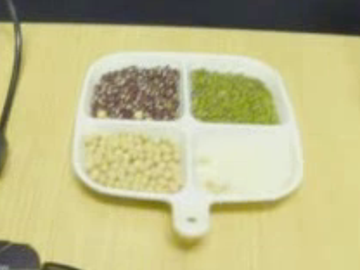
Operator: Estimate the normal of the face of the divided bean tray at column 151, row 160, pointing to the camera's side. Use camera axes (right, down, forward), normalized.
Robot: (0.10, -0.67, -0.73)
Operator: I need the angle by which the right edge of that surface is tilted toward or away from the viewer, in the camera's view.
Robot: Away by 5 degrees.
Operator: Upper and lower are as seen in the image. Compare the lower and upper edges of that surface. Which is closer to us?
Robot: Lower.
